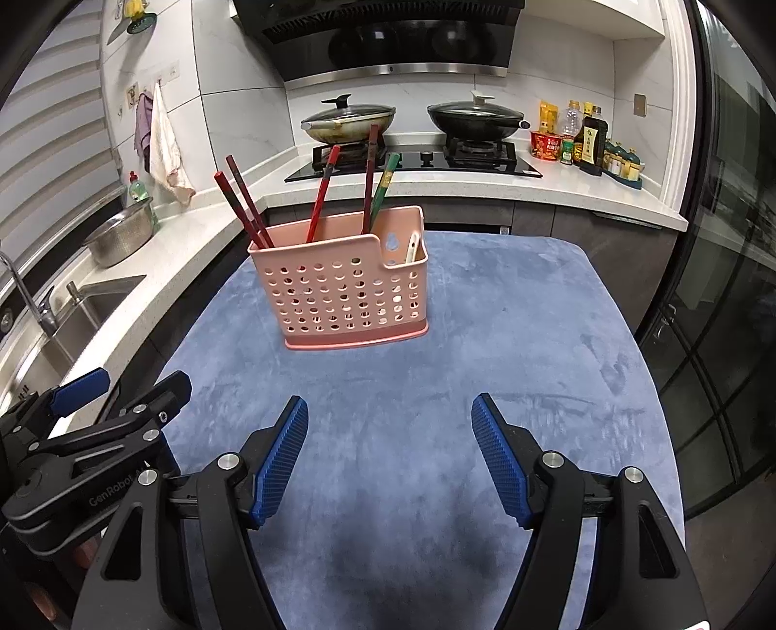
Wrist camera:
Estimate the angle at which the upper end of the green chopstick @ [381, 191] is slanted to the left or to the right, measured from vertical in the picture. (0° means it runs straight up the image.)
to the right by 20 degrees
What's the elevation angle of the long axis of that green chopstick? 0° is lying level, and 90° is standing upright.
61 degrees
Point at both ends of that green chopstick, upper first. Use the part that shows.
[395, 152] and [368, 230]
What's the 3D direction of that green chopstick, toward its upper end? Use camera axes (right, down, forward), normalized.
x=0.32, y=-0.85, z=-0.42
